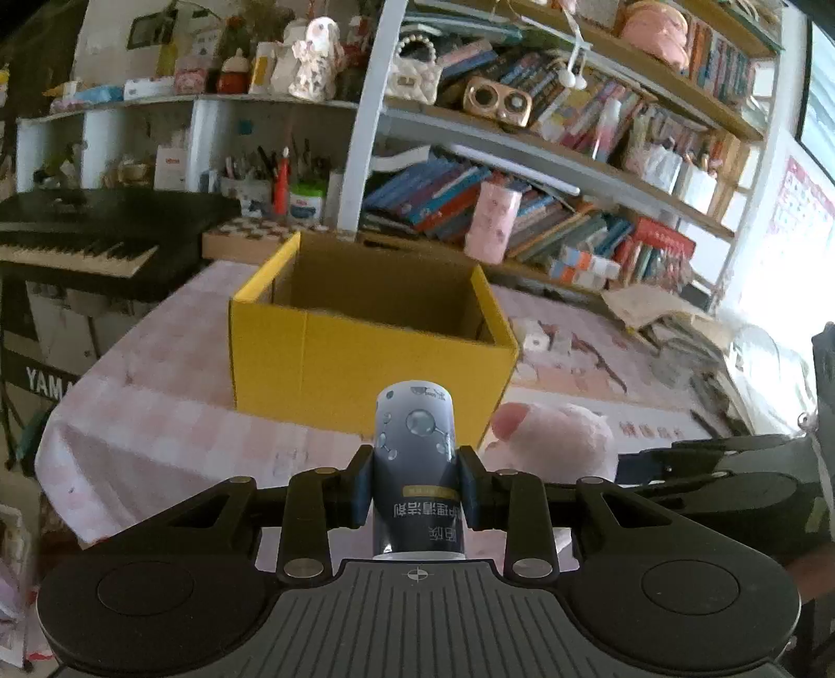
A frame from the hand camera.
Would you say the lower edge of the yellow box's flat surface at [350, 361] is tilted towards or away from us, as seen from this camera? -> Away
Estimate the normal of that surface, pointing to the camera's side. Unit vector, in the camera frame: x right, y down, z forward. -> [0.02, 0.51, -0.86]
